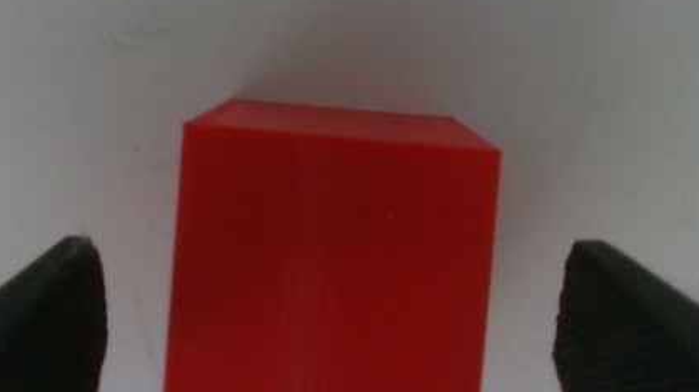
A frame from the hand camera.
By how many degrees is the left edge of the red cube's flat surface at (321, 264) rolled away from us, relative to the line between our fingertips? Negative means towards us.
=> 1
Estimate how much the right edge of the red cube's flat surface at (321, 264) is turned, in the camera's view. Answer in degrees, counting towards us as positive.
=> -1
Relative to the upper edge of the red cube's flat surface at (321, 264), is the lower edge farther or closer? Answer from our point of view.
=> Farther
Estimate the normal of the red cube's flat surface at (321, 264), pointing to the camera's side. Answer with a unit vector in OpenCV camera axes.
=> (0.06, 0.23, -0.97)
